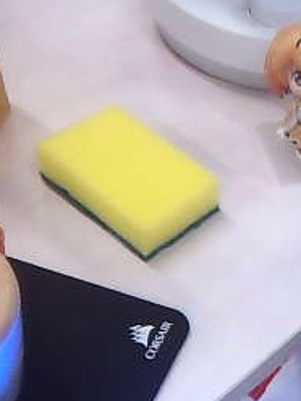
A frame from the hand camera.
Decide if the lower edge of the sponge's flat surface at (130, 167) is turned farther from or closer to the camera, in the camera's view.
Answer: closer
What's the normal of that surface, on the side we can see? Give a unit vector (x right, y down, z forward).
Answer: x=-0.03, y=-0.70, z=-0.72
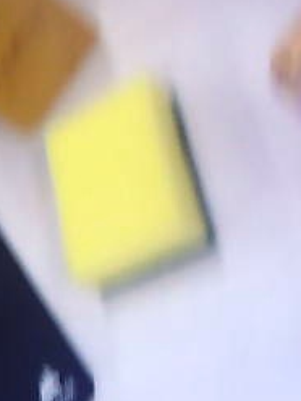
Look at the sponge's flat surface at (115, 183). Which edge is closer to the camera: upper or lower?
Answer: lower
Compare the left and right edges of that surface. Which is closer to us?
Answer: right
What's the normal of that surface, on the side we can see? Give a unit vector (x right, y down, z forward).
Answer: x=-0.51, y=-0.36, z=-0.78
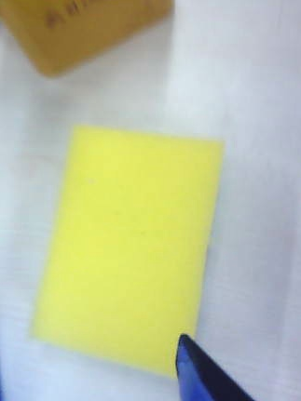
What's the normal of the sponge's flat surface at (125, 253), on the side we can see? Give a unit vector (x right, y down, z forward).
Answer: x=-0.05, y=-0.10, z=-0.99
